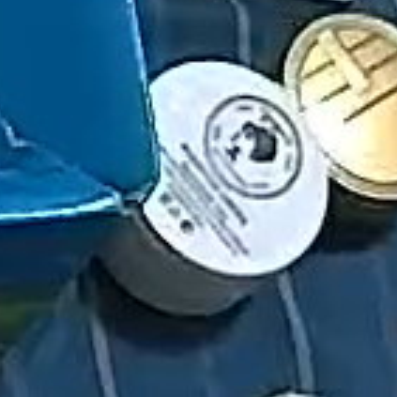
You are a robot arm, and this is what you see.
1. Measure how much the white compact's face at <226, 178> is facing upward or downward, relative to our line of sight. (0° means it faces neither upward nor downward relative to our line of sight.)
Upward by 25 deg.
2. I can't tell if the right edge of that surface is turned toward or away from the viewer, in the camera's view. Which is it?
Away from the viewer.
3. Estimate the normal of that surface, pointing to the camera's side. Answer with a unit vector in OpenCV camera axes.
[0.39, -0.37, -0.84]
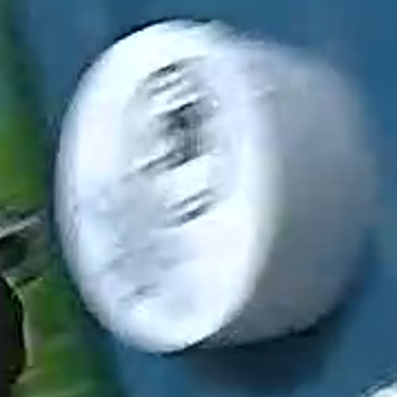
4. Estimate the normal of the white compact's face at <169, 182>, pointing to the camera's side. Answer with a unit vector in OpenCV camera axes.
[-0.68, 0.01, -0.73]
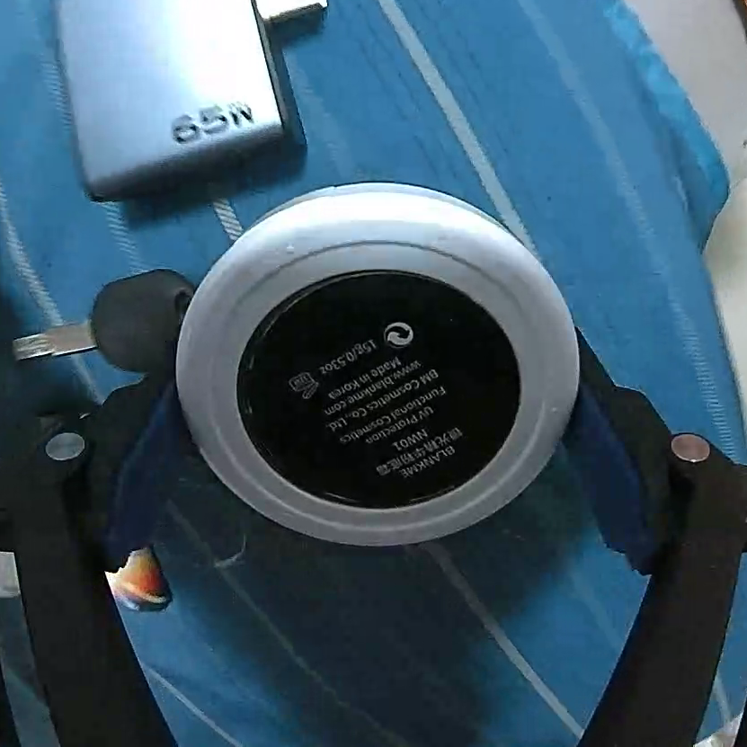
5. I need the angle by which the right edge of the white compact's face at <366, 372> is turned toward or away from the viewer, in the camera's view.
Toward the viewer by 1 deg.
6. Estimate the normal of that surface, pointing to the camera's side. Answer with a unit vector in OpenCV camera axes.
[0.00, 0.45, -0.89]
